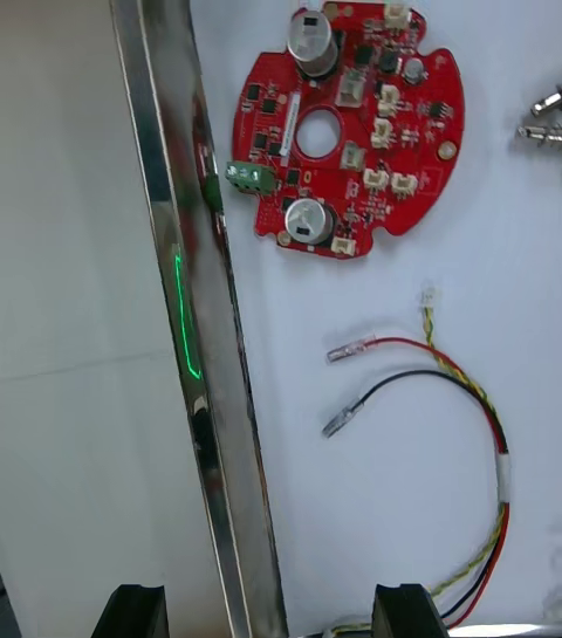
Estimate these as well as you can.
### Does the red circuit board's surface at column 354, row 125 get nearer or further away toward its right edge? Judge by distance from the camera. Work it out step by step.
Normal (right, down, forward): (-0.33, 0.09, -0.94)
Result: Nearer.

